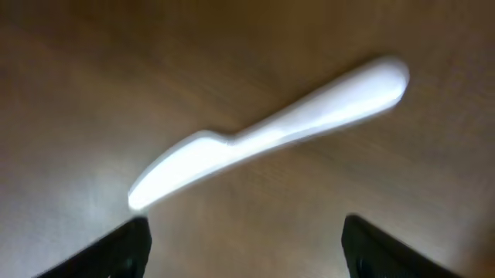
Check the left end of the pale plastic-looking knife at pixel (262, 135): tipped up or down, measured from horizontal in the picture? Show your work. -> Ends: left (123, 191); right (410, 75)
Result: down
